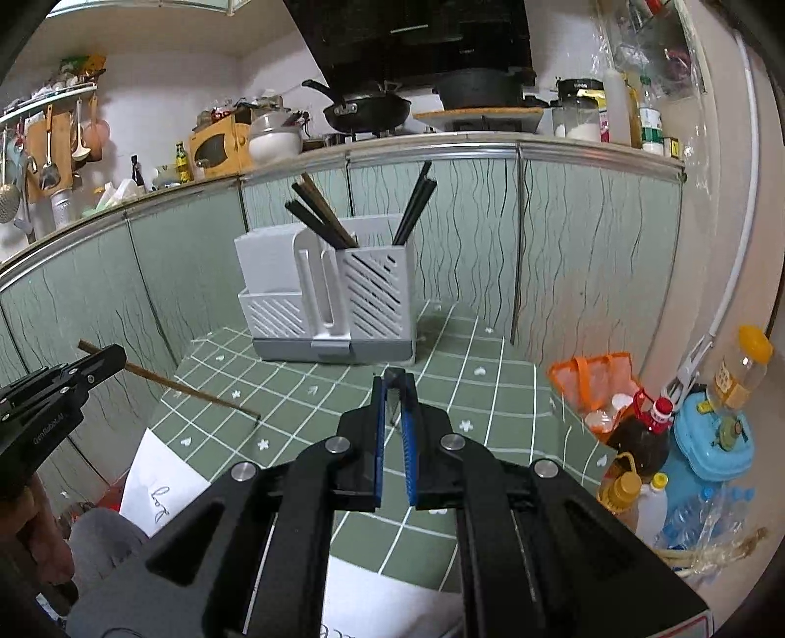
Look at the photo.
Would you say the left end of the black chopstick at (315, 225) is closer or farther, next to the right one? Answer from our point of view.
closer
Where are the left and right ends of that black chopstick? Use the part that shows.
(287, 200) and (344, 250)
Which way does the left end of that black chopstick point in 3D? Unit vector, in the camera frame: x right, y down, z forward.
[-0.53, -0.41, -0.74]
